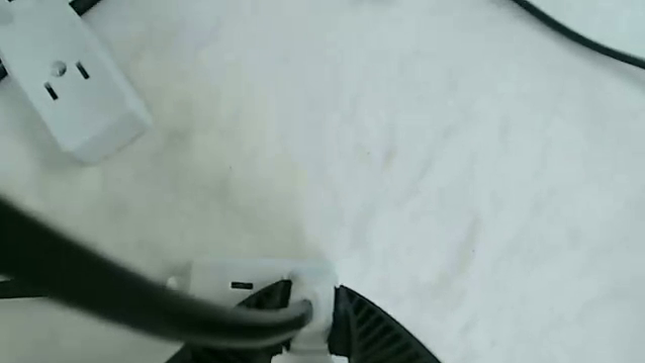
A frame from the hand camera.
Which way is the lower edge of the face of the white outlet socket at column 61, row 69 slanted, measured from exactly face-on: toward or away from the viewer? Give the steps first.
Normal (right, down, forward): x=0.03, y=-0.30, z=-0.95
Result: toward
